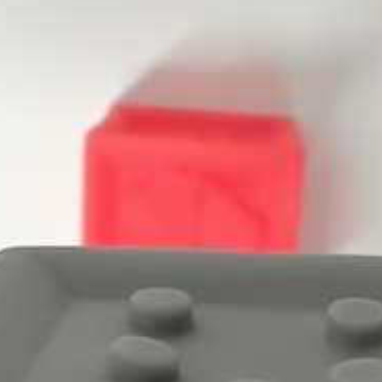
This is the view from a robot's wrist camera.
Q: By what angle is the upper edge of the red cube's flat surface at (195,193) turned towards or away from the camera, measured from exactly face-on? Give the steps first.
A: Normal (right, down, forward): (-0.04, 0.23, -0.97)
Result: 13° towards
